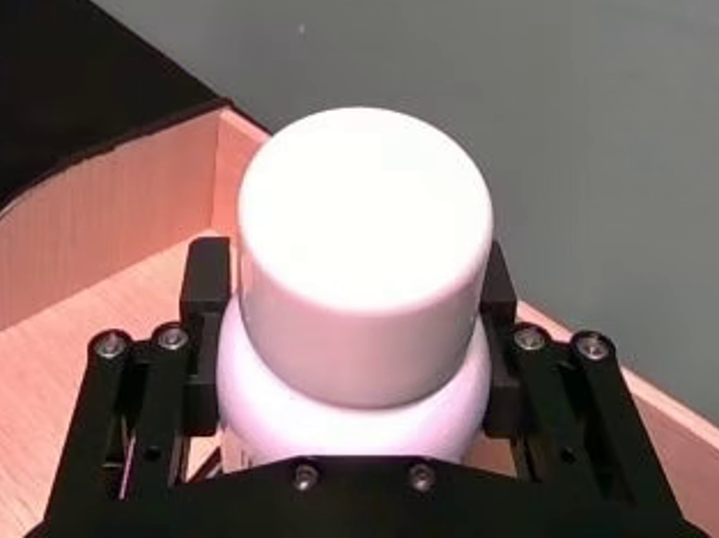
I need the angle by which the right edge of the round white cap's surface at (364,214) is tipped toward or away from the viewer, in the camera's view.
3° away from the viewer
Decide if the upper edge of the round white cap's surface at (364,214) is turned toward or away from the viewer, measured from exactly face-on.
away from the viewer
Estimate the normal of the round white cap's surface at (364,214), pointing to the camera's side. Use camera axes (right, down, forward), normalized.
x=0.03, y=-0.60, z=-0.80
